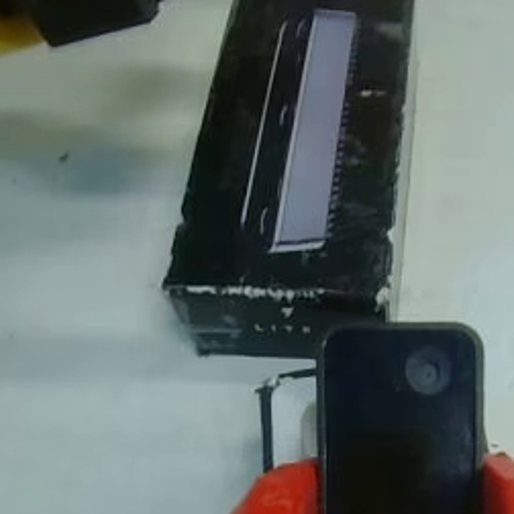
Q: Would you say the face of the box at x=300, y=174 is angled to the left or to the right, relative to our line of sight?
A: left
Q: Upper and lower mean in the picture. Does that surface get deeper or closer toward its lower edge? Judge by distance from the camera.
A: closer
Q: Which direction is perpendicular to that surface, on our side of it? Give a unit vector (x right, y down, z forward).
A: [-0.22, -0.67, -0.71]
